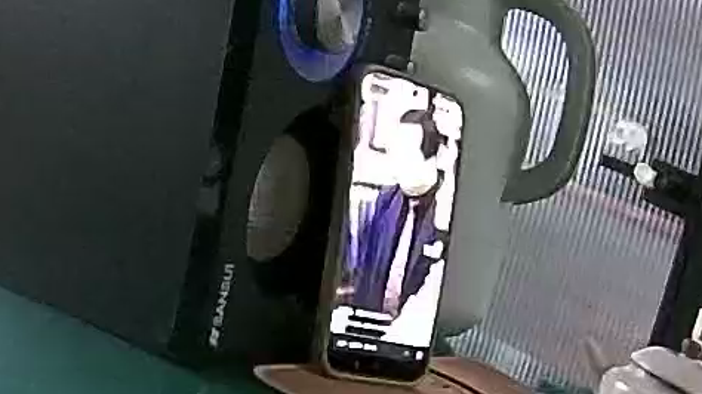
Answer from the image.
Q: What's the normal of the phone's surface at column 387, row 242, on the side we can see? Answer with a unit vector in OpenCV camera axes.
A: [0.68, 0.08, -0.73]
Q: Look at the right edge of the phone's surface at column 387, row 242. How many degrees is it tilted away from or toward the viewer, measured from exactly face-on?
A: 45° away from the viewer
